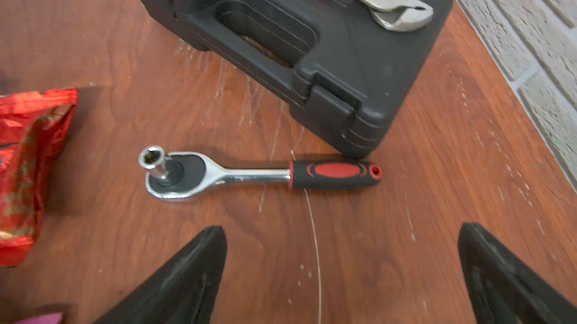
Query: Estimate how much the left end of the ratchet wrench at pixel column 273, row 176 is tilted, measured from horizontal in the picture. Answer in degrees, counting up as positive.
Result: 0
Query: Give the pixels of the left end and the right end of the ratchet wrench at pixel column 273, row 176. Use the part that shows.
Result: column 134, row 175 and column 382, row 176
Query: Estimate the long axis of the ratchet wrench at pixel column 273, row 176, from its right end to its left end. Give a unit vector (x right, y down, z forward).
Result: (-1.00, -0.04, 0.04)
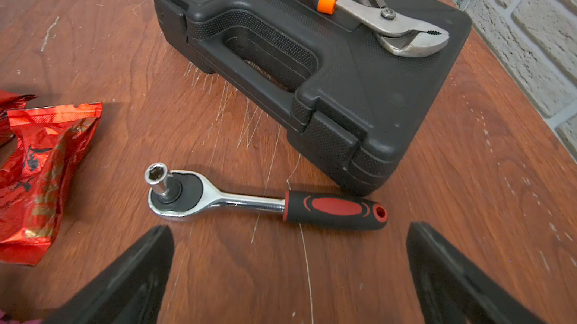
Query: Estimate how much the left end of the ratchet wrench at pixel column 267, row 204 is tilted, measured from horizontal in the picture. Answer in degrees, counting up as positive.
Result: 6
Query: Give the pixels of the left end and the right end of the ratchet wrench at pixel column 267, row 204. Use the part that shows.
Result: column 139, row 189 and column 388, row 218
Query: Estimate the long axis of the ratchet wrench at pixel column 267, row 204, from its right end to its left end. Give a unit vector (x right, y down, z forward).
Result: (-0.99, -0.10, 0.02)
